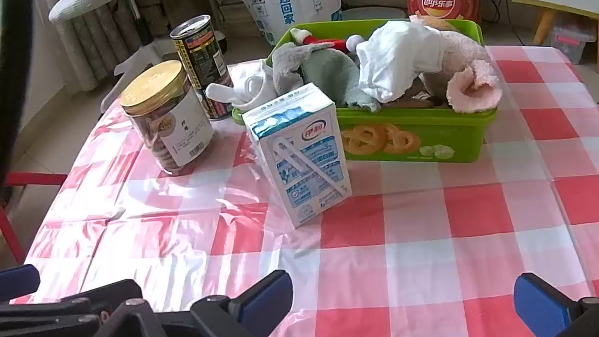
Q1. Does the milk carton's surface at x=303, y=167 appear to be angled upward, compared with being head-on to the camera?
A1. no

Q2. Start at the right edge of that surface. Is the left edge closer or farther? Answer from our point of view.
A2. closer

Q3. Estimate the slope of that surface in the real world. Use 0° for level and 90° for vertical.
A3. 89 deg

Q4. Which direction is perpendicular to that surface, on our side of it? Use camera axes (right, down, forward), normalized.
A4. x=0.43, y=0.54, z=-0.72

